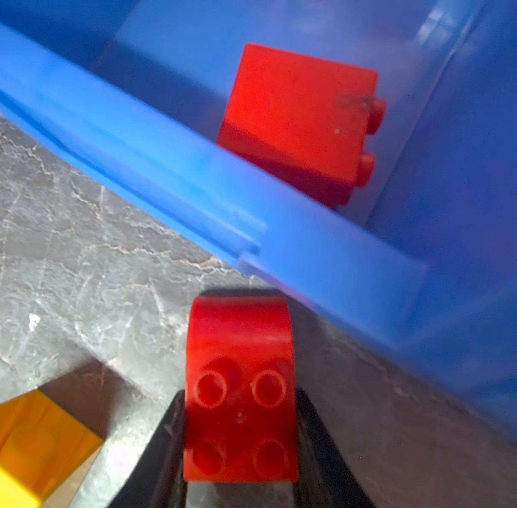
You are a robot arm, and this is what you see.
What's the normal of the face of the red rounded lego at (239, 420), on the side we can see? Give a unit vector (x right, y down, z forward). (0.04, -0.16, -0.99)
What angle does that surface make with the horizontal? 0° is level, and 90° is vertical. 1 degree.
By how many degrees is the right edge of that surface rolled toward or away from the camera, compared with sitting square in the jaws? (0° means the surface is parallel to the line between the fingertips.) 3 degrees toward.
